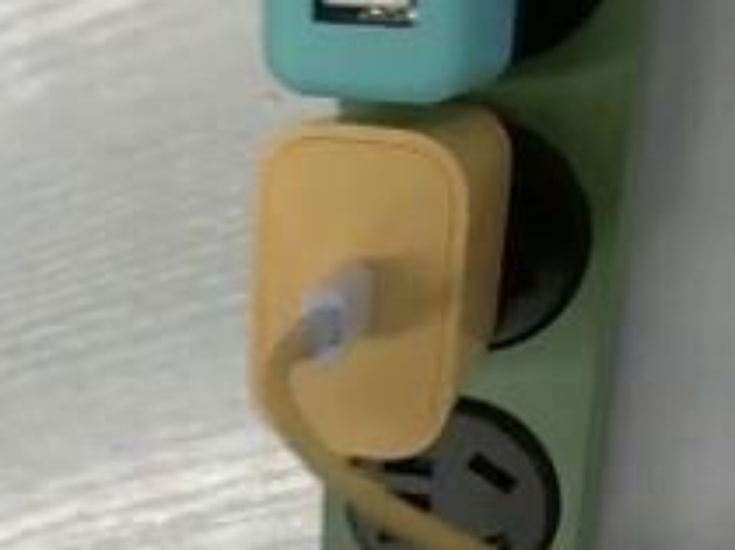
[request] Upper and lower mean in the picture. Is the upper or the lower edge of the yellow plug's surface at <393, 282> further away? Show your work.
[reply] Normal (right, down, forward): [-0.21, 0.23, -0.95]
Result: Lower
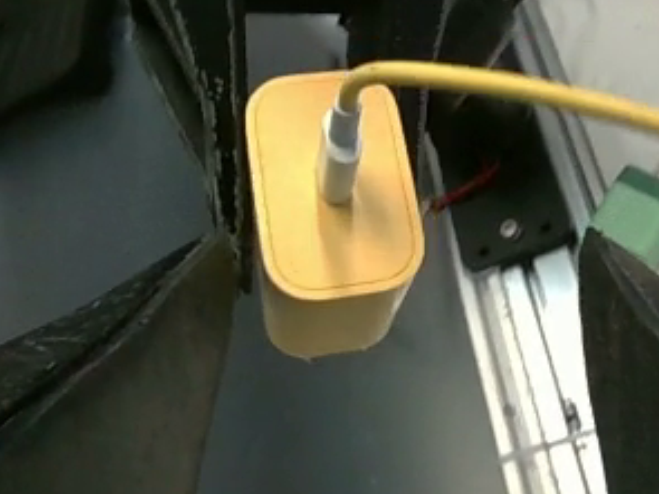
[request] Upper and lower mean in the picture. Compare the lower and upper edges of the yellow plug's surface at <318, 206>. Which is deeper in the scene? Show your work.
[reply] Normal (right, down, forward): [0.05, -0.35, -0.94]
Result: Upper
